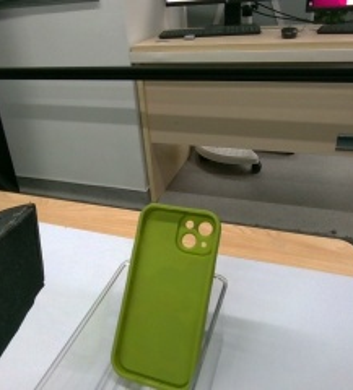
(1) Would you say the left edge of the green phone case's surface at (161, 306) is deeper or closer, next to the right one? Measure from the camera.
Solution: deeper
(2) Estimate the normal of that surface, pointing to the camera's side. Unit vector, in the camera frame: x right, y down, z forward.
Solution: [-0.25, -0.25, -0.94]
